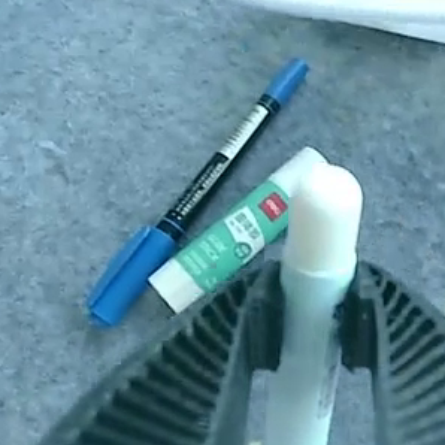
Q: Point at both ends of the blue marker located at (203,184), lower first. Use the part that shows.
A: (93,318) and (304,62)
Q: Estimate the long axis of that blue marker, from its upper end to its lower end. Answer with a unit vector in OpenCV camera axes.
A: (-0.59, 0.77, -0.24)
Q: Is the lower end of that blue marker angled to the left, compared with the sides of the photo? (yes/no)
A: yes
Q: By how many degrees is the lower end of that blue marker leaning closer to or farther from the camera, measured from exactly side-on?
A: 16 deg closer to the camera
